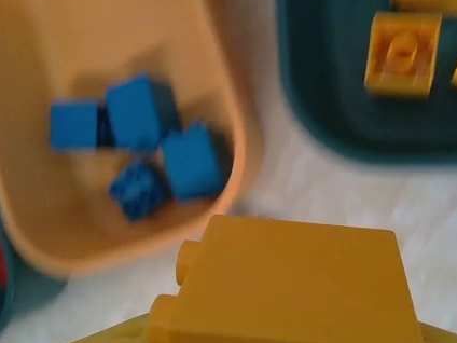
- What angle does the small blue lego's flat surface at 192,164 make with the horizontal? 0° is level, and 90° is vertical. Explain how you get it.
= Normal (right, down, forward): x=-0.38, y=-0.01, z=-0.92
Up: x=-0.39, y=0.02, z=-0.92
Result: 2°
